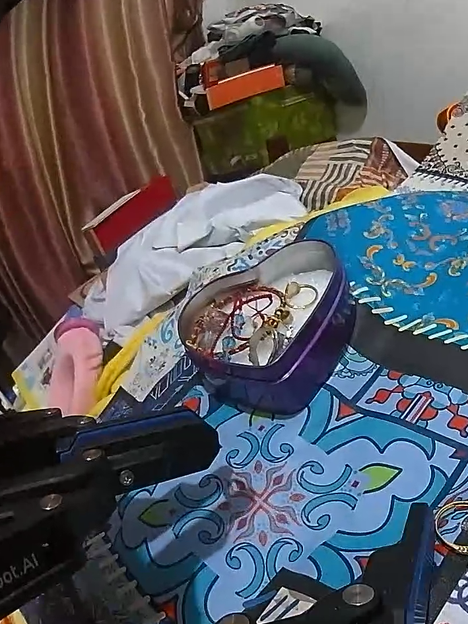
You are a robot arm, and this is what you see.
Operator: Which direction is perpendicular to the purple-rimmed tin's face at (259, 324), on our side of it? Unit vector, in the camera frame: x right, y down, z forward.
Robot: (-0.41, -0.73, -0.54)
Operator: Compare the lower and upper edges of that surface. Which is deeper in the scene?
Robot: upper
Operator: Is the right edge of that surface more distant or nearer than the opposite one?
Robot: nearer
